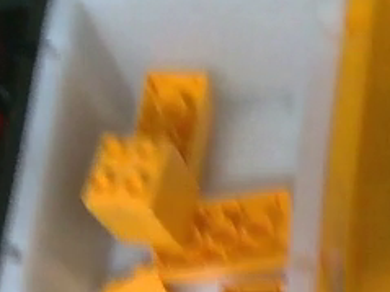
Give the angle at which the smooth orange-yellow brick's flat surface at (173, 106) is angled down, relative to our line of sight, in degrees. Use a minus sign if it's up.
-27

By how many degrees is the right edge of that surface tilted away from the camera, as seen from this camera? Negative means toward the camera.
-13

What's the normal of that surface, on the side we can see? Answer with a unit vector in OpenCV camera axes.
x=-0.18, y=-0.40, z=-0.90

